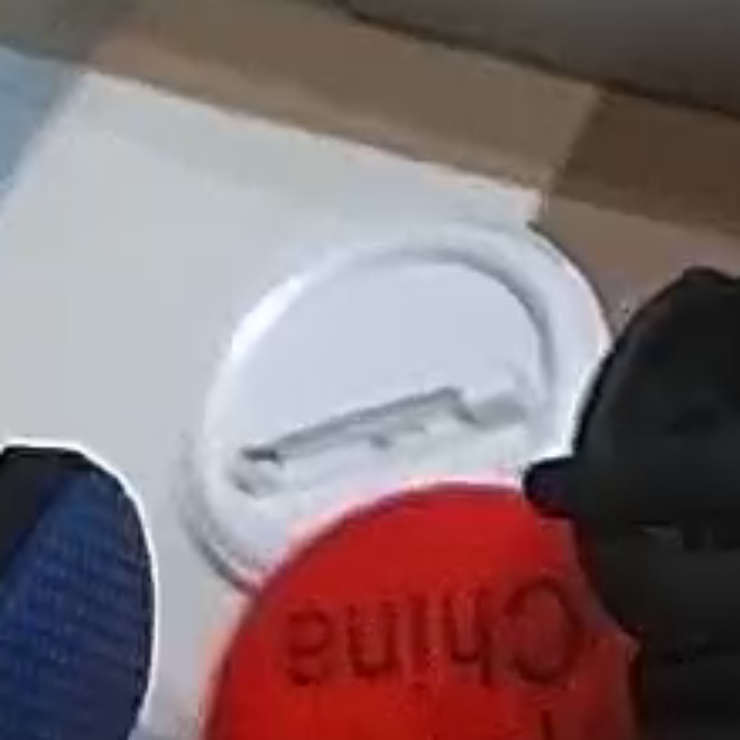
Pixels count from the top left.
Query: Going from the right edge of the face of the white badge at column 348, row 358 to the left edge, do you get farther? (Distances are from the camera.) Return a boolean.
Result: true
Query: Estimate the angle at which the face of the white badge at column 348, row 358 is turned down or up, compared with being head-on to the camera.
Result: up by 37 degrees
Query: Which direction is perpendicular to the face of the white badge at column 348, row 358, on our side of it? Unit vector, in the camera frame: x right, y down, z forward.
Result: x=-0.39, y=-0.55, z=-0.74
